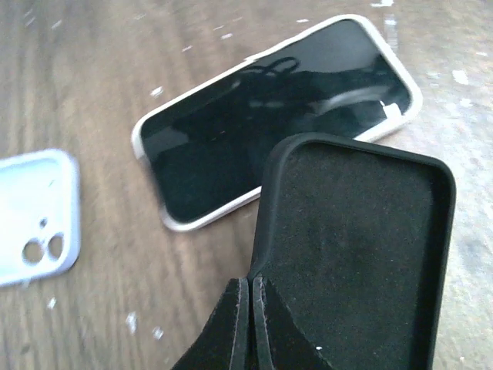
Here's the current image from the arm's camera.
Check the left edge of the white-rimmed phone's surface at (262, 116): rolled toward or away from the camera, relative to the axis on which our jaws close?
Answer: Away.
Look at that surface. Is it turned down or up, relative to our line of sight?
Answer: Up.
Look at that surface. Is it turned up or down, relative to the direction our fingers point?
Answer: Up.
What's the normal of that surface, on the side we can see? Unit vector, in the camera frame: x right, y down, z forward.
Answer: (-0.17, -0.22, -0.96)
